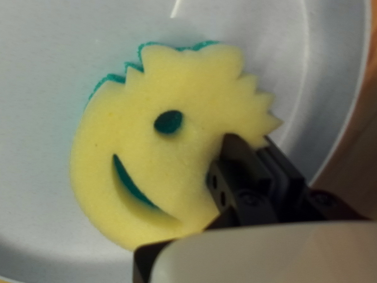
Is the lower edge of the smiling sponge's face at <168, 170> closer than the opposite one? No.
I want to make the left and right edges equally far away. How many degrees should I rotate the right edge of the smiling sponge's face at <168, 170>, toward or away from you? Turn it 12 deg toward me.
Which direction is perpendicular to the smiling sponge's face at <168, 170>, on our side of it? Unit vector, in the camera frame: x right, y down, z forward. x=0.24, y=0.32, z=-0.91
